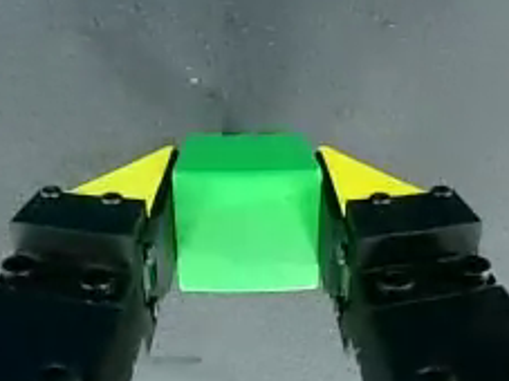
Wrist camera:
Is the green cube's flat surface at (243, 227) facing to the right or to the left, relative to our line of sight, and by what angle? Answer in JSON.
{"direction": "right", "degrees": 2}

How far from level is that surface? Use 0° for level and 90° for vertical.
3°

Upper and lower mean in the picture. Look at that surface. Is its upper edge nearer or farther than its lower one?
nearer

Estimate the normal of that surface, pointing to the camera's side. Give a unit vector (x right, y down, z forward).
[0.06, 0.36, -0.93]

